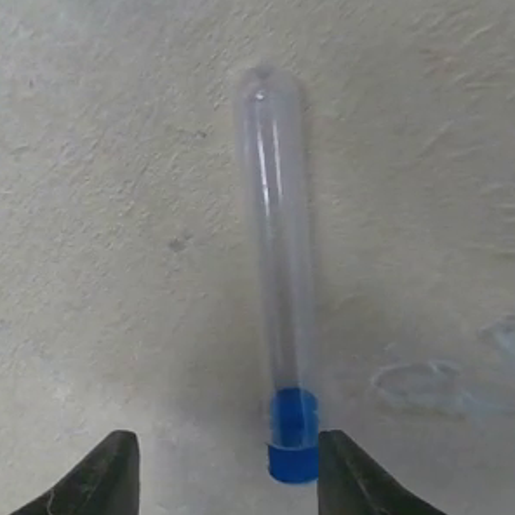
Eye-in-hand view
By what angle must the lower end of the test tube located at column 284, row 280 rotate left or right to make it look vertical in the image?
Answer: Turn it left by 5°.
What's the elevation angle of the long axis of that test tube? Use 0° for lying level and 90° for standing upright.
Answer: 1°.
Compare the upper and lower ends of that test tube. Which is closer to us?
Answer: Upper.
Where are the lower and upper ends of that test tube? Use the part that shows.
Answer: column 300, row 483 and column 266, row 66
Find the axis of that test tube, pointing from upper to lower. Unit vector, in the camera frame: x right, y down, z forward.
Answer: x=0.09, y=0.97, z=0.23
